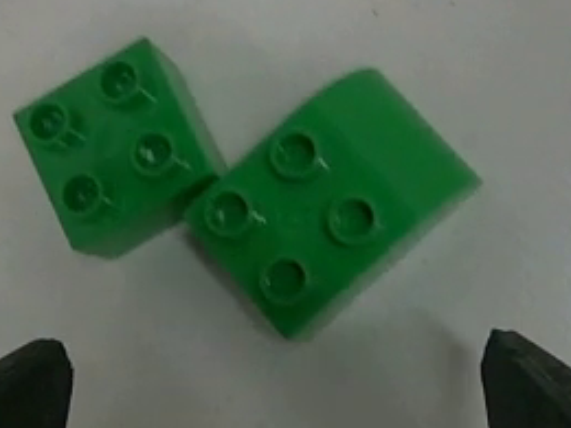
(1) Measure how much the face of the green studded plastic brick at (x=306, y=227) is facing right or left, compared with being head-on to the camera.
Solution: Left by 11 degrees
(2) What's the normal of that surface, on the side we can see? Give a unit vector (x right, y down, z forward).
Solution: (-0.20, -0.11, -0.97)
